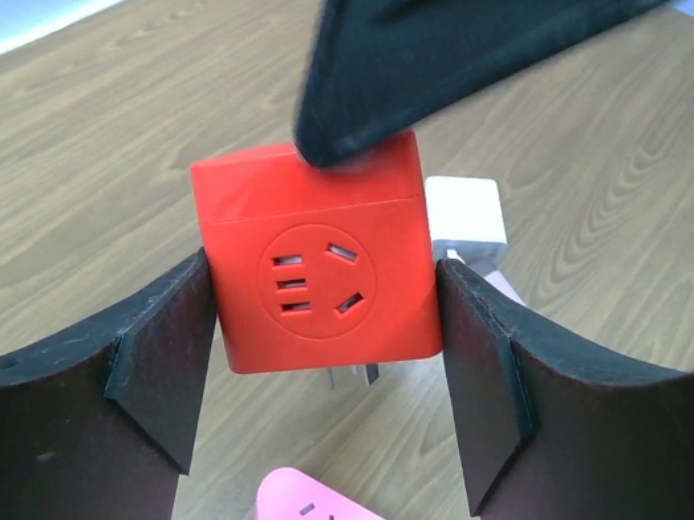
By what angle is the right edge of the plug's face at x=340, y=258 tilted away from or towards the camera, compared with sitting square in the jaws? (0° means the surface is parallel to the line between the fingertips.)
towards by 5°

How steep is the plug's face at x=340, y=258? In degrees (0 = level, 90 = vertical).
47°

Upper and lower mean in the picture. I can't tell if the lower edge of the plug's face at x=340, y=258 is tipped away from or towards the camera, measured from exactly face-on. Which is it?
away

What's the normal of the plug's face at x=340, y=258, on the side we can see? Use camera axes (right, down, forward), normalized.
[-0.10, 0.26, -0.96]

